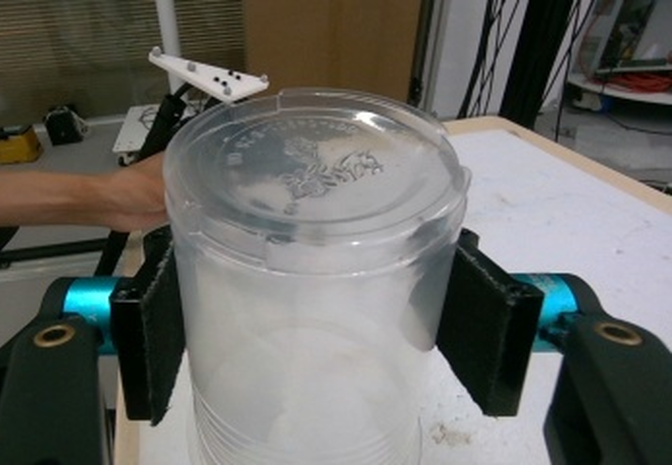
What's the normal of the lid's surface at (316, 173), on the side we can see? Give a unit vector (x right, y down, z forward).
[0.09, -0.73, -0.67]

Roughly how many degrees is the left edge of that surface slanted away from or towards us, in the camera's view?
Towards us by 5 degrees

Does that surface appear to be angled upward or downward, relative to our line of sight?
Upward

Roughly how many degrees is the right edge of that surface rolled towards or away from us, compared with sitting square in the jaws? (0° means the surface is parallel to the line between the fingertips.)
Towards us by 2 degrees

